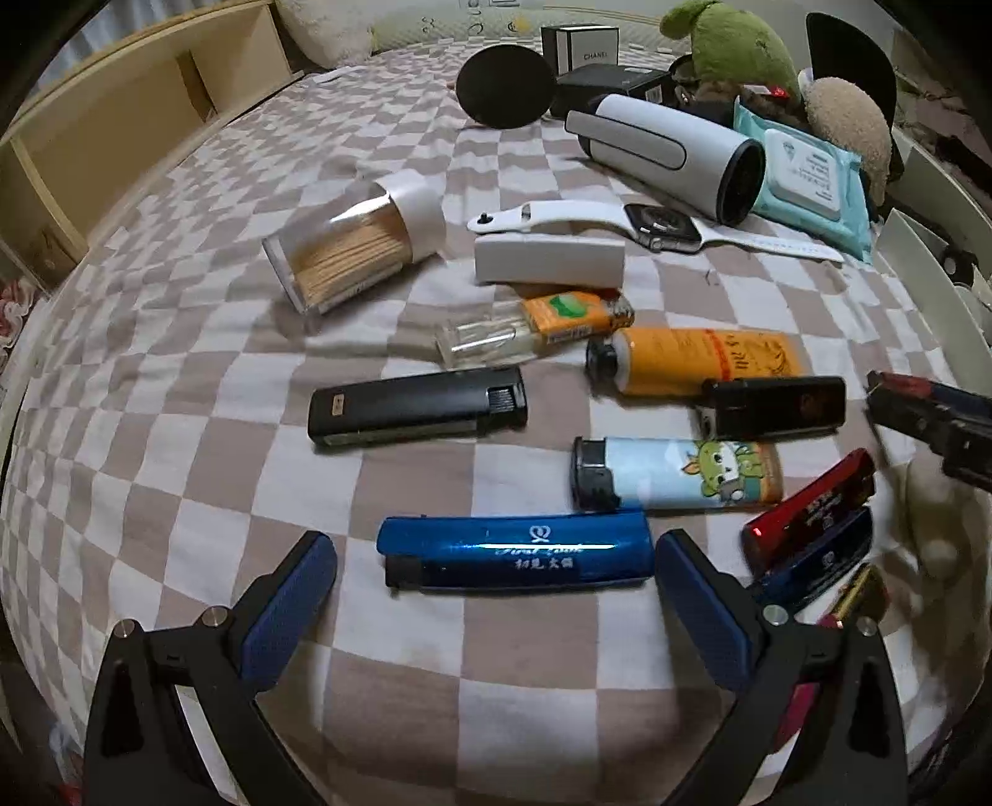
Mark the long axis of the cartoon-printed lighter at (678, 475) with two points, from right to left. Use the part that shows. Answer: (782, 477) and (571, 471)
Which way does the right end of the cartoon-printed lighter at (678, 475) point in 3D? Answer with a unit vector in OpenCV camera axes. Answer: (1.00, 0.05, -0.08)
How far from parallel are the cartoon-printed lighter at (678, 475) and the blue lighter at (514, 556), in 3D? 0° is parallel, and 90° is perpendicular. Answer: 5 deg
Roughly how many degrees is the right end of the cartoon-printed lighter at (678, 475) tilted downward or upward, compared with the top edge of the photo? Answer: down by 2 deg
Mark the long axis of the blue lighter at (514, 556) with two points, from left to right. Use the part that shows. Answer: (376, 552) and (652, 548)
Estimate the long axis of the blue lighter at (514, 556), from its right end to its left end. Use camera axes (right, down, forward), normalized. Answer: (-1.00, 0.02, 0.03)
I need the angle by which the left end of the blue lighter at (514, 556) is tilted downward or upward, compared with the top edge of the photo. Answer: down by 1 deg
